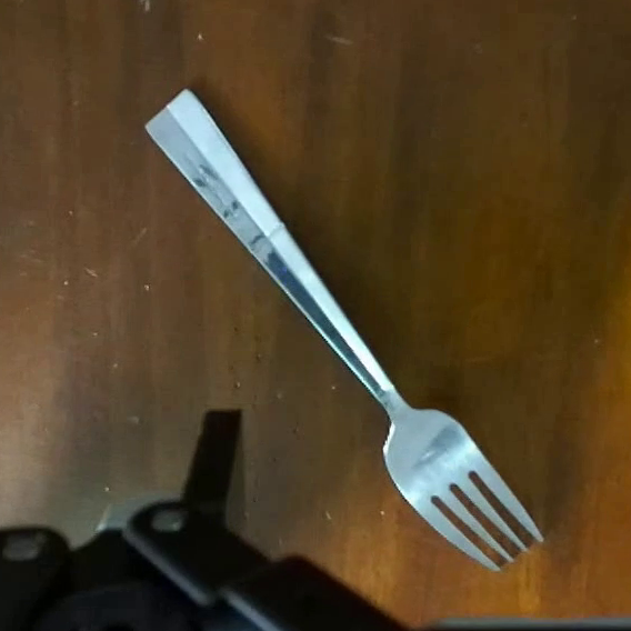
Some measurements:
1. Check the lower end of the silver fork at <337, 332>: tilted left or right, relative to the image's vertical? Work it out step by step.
Ends: lower <510, 561>; upper <166, 104>
Result: Right.
